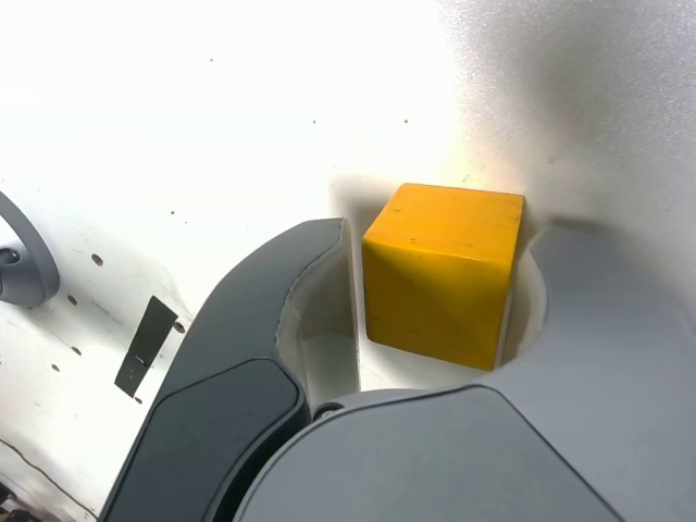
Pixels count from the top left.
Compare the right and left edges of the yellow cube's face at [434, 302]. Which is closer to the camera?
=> Right.
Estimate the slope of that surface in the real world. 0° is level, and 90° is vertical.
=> 5°.
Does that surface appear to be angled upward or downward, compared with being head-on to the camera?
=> Down.
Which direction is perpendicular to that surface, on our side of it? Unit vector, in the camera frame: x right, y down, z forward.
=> (-0.38, 0.46, -0.80)
